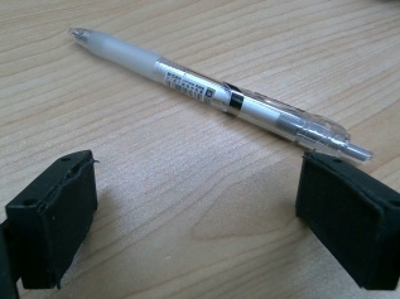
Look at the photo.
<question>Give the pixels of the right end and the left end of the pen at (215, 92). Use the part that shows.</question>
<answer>(371, 157) and (69, 32)</answer>
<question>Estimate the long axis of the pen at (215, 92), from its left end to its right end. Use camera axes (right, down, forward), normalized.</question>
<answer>[0.89, 0.42, -0.15]</answer>
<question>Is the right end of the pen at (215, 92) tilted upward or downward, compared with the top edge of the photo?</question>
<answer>Down</answer>
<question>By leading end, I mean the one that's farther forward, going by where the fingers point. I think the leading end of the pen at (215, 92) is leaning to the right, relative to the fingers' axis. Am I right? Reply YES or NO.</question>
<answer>NO</answer>
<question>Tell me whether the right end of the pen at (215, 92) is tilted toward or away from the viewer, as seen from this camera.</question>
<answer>Toward</answer>
